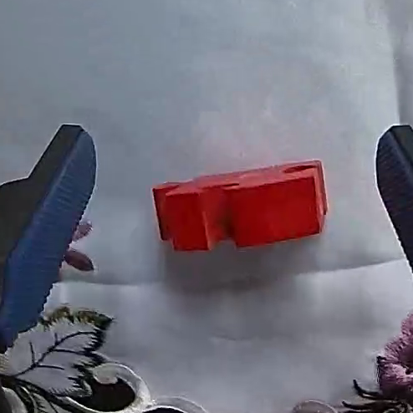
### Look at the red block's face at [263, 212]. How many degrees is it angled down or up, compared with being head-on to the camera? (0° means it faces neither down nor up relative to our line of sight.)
down by 21°

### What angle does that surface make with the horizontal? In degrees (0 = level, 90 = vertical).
13°

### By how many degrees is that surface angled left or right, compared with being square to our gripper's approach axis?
right by 6°

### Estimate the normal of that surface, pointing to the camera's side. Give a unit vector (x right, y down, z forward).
(0.05, 0.35, -0.94)

